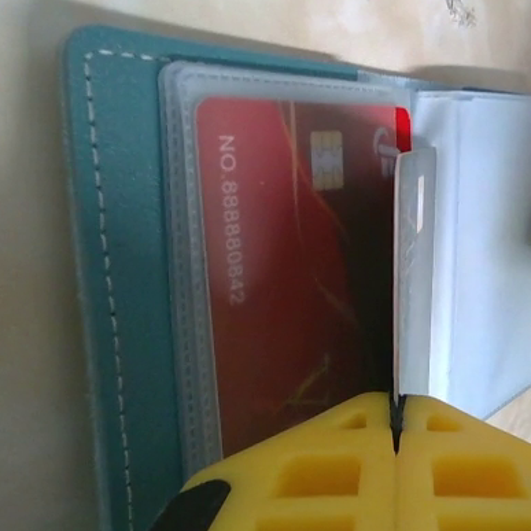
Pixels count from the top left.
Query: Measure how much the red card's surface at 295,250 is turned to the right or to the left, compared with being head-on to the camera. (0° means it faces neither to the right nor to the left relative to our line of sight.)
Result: 40° right
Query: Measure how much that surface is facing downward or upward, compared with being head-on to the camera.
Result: 8° down
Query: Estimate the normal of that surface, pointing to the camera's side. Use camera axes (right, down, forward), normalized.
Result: [0.59, 0.13, -0.80]
